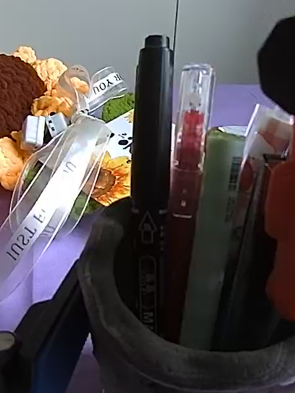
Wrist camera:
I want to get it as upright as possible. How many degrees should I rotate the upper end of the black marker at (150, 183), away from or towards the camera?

Turn it towards the camera by 27°.

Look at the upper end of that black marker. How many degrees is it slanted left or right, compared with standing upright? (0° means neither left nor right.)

0°.

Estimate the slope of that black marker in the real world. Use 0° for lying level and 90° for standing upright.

63°.

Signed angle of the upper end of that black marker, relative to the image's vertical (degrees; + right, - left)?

2

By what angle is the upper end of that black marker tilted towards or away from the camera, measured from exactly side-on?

Towards by 7°.

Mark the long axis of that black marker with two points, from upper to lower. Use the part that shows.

(157, 34) and (149, 331)

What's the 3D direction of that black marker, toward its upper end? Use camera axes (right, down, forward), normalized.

(0.03, -0.99, -0.15)

